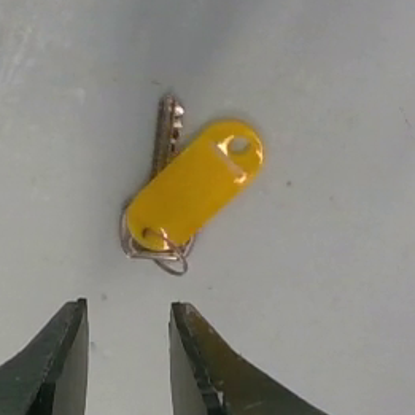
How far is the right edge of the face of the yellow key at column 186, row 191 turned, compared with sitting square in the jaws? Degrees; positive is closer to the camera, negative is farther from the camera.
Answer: 0
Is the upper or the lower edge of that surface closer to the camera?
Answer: the upper edge
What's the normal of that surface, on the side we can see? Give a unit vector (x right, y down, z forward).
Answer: (0.11, 0.32, -0.94)
